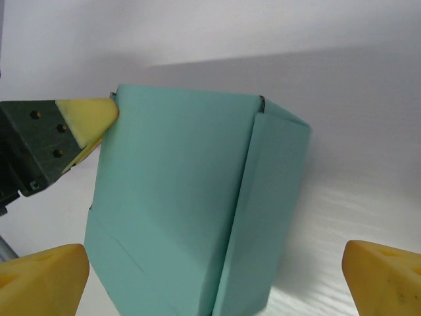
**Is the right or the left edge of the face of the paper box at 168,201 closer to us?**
the right edge

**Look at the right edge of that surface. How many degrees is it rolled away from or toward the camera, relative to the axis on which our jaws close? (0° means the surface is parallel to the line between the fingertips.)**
toward the camera by 43 degrees

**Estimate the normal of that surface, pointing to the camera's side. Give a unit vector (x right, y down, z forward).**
[-0.69, -0.08, -0.72]

